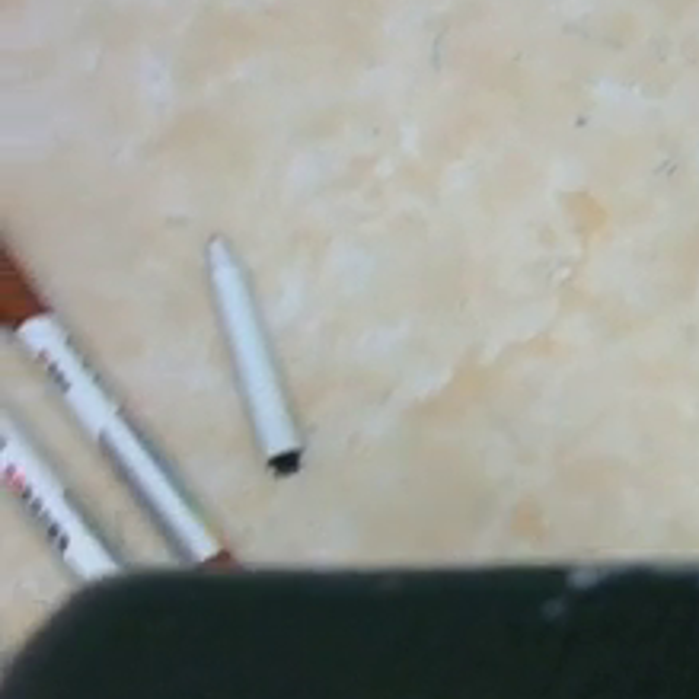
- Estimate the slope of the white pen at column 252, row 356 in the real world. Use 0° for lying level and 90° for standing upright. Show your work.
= Ends: lower column 288, row 474; upper column 215, row 237
Axis, upper to lower (right, down, forward): (0.28, 0.87, -0.41)
Up: (-0.11, -0.36, -0.93)
Result: 2 degrees
